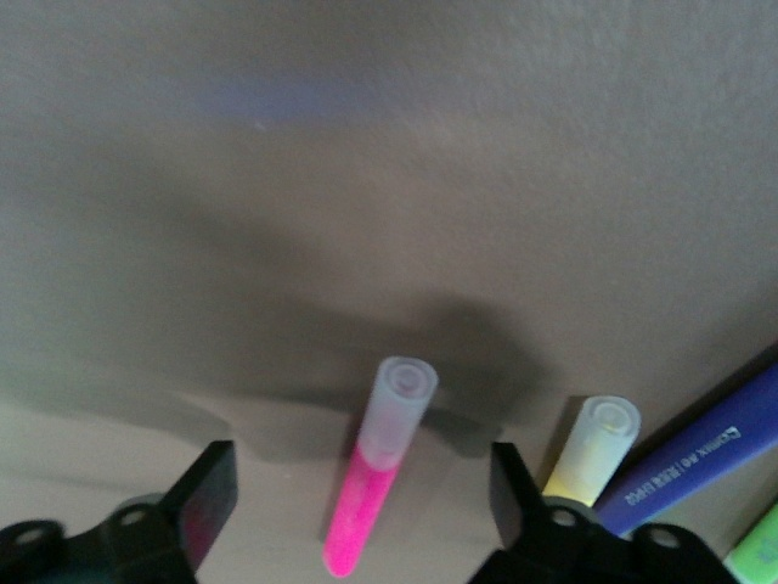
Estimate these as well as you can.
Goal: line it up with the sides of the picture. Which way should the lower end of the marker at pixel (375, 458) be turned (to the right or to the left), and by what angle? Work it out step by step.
Ends: lower (330, 574); upper (413, 357)
Result: turn it 21° right

